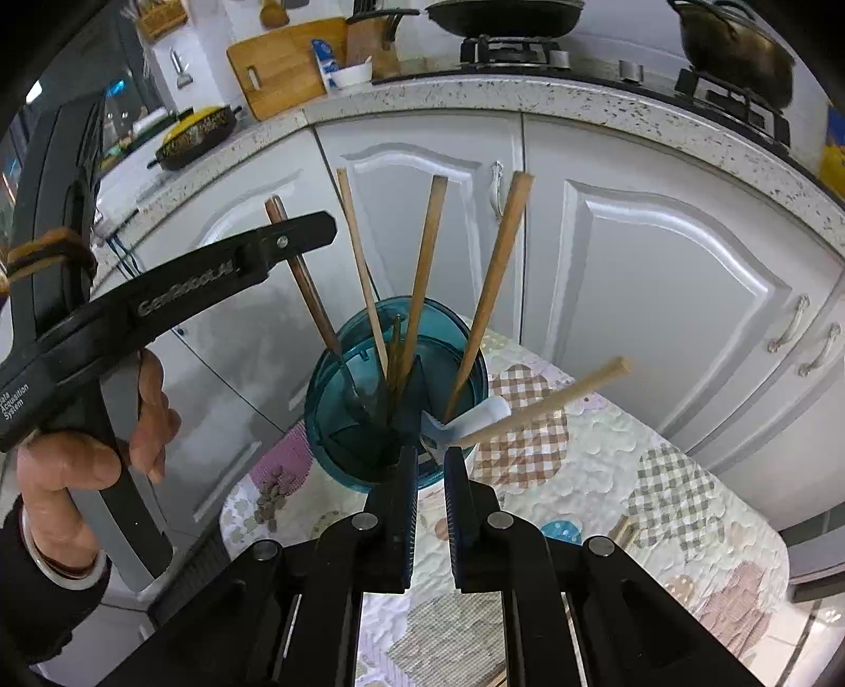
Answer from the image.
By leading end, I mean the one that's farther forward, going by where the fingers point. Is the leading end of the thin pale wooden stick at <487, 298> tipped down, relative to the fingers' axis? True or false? True
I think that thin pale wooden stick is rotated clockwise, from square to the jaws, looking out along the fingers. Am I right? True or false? True
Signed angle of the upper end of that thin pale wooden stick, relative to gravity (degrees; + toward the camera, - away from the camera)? -11
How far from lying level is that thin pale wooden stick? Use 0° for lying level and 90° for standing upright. 69°
